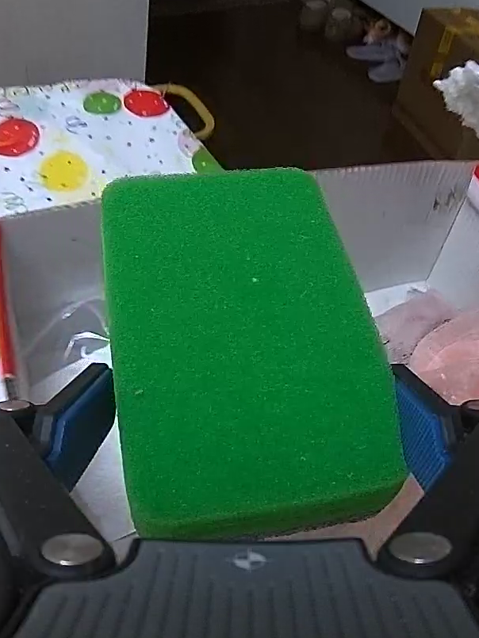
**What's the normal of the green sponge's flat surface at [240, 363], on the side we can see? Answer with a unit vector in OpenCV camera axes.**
(0.06, -0.54, -0.84)

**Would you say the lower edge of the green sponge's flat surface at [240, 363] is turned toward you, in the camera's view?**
Yes

